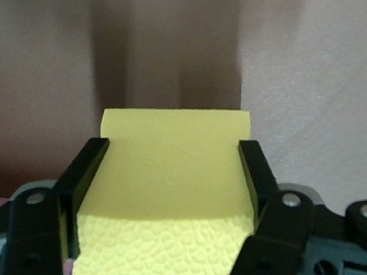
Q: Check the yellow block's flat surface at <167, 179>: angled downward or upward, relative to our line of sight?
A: up
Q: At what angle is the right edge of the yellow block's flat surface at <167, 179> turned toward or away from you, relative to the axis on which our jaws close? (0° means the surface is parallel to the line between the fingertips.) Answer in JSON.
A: {"direction": "away", "degrees": 3}
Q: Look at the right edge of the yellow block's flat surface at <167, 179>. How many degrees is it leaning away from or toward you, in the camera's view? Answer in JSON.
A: {"direction": "toward", "degrees": 1}
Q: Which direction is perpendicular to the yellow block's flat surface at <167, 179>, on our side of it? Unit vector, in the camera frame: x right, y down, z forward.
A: (0.01, -0.78, -0.63)
